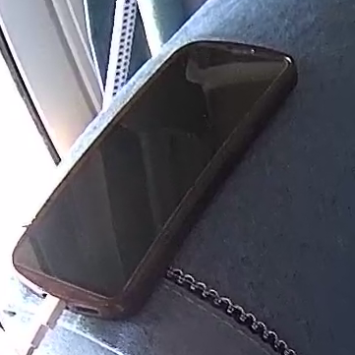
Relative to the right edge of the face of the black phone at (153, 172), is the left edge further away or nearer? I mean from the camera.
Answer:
further away
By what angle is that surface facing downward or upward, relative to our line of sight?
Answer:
upward by 48°
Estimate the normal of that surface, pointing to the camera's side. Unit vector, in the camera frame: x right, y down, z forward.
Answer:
x=-0.25, y=-0.71, z=-0.66
